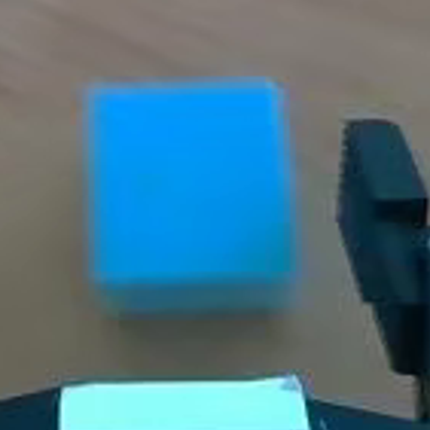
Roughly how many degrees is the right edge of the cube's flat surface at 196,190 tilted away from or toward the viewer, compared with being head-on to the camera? 0°
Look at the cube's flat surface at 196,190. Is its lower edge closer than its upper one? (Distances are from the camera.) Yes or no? Yes
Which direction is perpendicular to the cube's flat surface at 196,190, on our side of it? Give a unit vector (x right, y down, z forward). (0.02, -0.17, -0.98)
